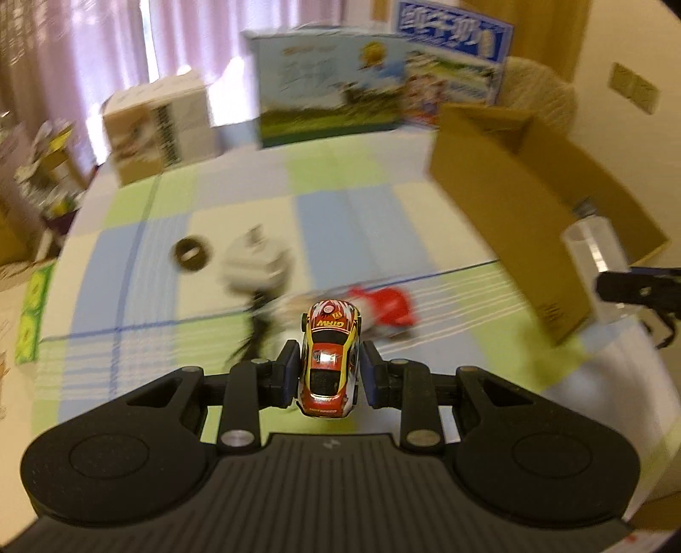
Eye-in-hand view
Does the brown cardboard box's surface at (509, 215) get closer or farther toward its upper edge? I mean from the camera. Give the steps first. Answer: Normal (right, down, forward): [-0.95, 0.23, -0.21]
Result: Closer.
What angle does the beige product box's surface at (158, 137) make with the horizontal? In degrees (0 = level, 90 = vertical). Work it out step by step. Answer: Normal (right, down, forward): [0.46, 0.72, -0.53]
Up: [0.07, -0.62, -0.78]
Result: 90 degrees.
